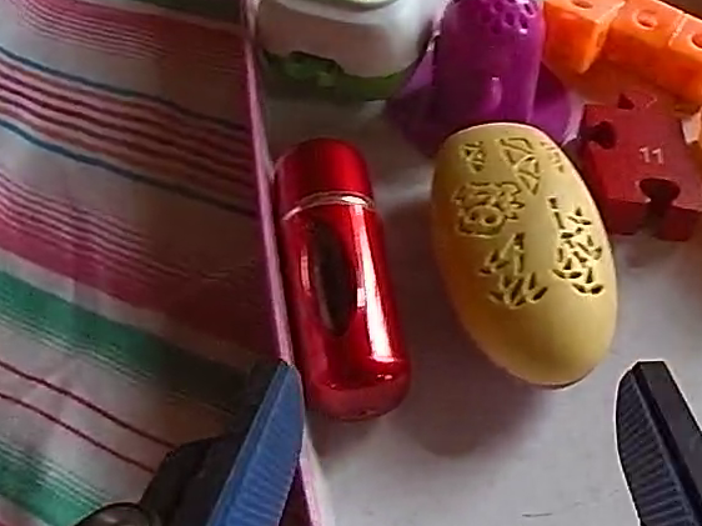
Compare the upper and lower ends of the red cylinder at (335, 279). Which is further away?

Upper

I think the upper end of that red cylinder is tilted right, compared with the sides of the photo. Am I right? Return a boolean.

False

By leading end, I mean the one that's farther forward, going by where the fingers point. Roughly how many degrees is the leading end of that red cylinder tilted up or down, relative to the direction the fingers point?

40° up

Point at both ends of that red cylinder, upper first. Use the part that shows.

(311, 138) and (363, 418)

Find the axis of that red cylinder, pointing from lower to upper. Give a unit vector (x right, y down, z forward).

x=-0.17, y=-0.86, z=0.48

